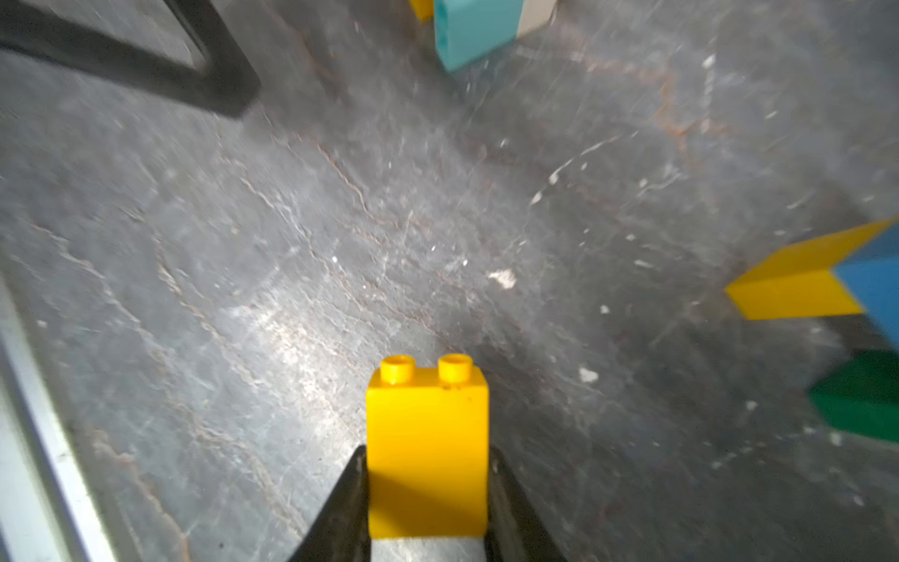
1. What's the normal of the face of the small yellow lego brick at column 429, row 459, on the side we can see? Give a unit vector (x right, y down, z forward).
x=0.08, y=0.01, z=-1.00
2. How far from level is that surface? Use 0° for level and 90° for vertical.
11 deg
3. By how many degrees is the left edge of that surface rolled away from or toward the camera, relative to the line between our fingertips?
Toward the camera by 2 deg
